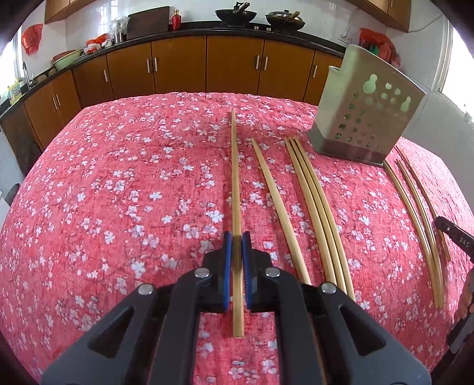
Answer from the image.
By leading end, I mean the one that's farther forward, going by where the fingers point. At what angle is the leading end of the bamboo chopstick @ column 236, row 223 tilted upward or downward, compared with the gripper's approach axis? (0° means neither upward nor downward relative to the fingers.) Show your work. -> Ends: upper column 233, row 109; lower column 239, row 336
Axis, lower to upper (right, down, forward): (-0.02, -0.77, 0.64)
Fingers: (-0.01, -0.26, 0.97)
Result: 35° up
